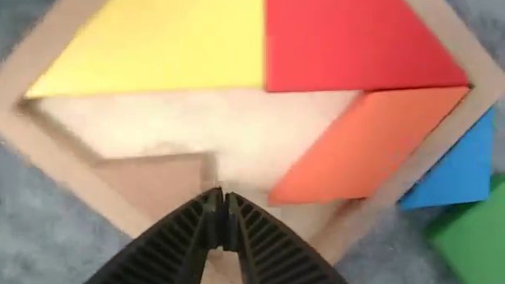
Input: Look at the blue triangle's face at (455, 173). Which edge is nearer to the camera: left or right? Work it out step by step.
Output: Normal (right, down, forward): [0.12, 0.16, -0.98]
Result: left
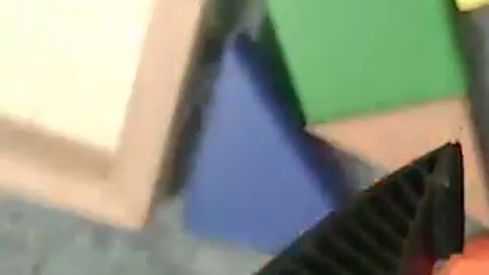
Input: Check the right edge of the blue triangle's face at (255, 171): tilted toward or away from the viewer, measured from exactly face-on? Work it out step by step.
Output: Normal (right, down, forward): [-0.31, 0.47, -0.83]
Result: toward
